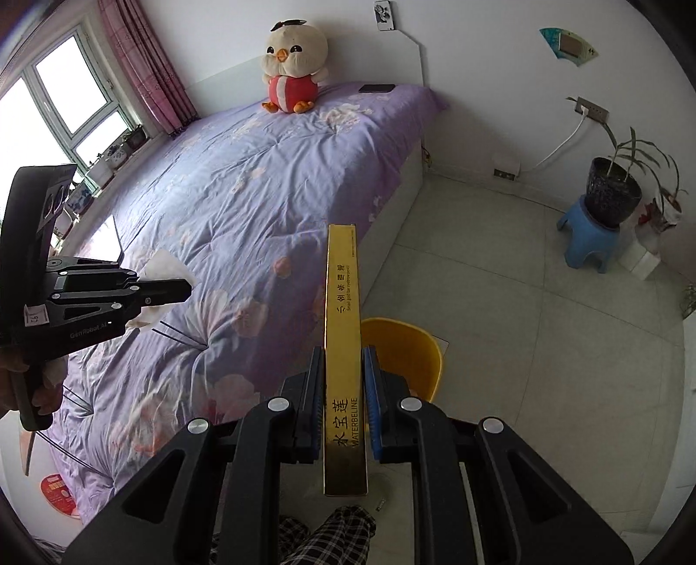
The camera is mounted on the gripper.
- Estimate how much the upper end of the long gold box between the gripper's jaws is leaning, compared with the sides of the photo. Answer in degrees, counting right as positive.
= -1
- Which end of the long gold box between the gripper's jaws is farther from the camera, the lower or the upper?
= the upper end
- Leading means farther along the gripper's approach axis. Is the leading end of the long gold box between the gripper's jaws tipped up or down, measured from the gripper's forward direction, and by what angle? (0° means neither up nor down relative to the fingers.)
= 40° up
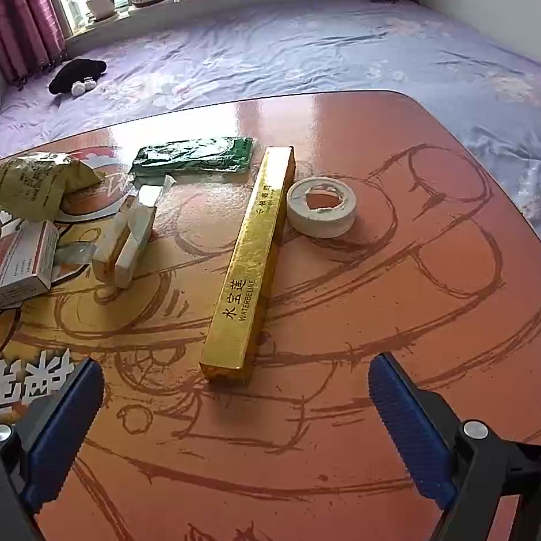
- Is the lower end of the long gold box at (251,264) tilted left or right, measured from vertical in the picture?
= left
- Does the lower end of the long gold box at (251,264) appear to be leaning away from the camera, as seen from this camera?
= no
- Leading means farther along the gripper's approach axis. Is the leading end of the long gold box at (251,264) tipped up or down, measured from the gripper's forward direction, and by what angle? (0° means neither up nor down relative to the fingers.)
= 36° up
